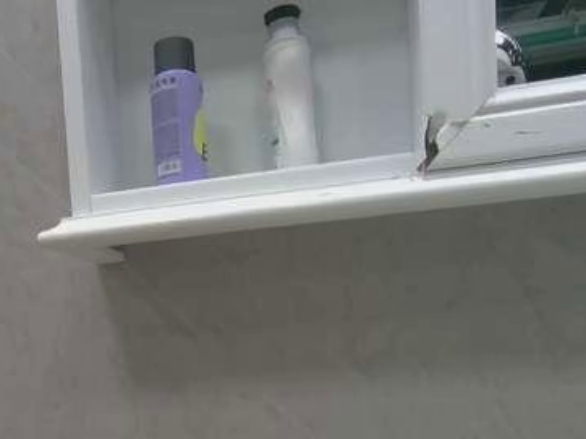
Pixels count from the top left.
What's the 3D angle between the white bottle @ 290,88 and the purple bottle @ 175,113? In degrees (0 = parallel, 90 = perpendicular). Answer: 4°.
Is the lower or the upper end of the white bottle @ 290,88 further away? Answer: Upper.
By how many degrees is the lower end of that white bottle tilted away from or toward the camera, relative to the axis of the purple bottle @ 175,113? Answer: Away by 2°.
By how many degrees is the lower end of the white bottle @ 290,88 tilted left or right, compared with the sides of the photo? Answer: Right by 6°.
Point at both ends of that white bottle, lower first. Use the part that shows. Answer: 298,165 and 282,5
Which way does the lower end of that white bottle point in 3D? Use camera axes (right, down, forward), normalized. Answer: (0.12, 0.97, -0.21)
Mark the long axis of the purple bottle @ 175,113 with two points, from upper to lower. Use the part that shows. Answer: 173,37 and 178,183
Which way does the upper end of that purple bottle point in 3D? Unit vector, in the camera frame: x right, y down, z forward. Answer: (-0.06, -0.97, 0.24)
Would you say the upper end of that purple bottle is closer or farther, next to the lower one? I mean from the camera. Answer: Farther.
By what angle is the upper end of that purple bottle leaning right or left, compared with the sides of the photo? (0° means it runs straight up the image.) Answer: Left by 2°.
